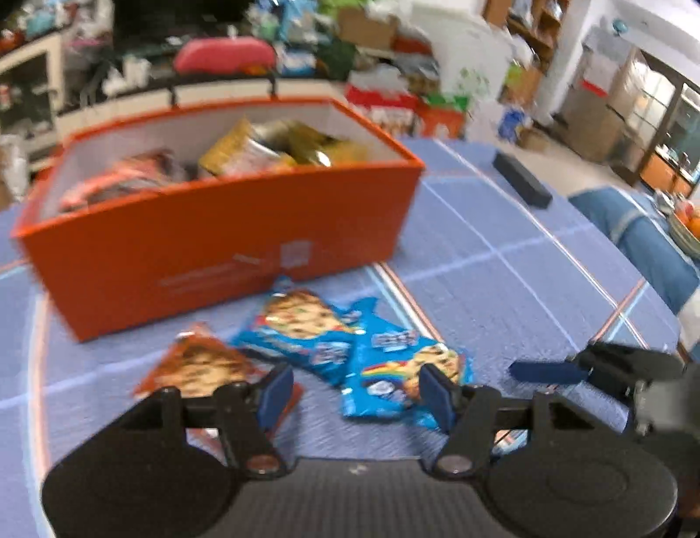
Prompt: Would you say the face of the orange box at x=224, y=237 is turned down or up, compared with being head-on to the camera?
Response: Down

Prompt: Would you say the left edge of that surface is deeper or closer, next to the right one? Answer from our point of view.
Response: Closer

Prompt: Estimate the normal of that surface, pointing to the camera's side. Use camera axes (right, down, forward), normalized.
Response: [0.47, 0.67, -0.57]

